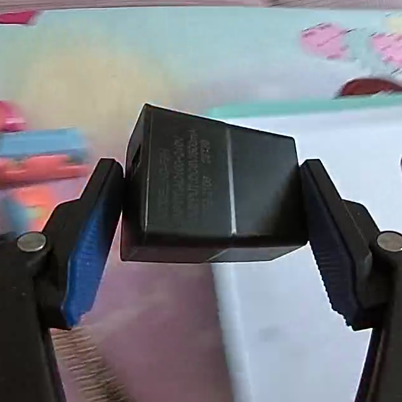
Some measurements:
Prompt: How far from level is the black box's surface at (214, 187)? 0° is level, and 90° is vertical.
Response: 15 degrees

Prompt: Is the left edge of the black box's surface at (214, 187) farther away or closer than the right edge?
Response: Closer

